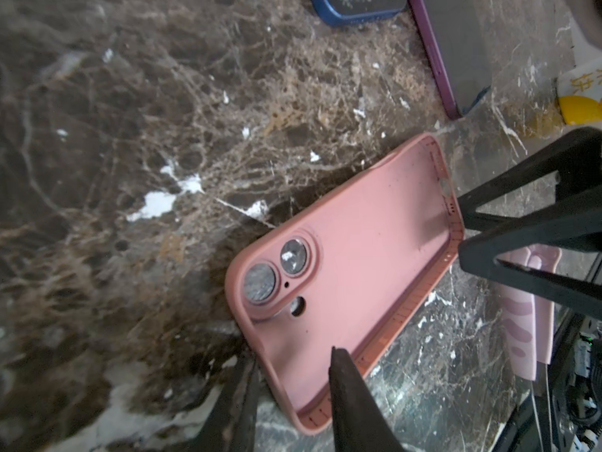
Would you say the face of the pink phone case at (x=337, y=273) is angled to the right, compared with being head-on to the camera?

Yes.

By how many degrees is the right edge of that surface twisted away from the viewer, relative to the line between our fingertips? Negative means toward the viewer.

31

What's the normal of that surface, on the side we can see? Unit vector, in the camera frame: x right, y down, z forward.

[0.56, -0.03, -0.83]

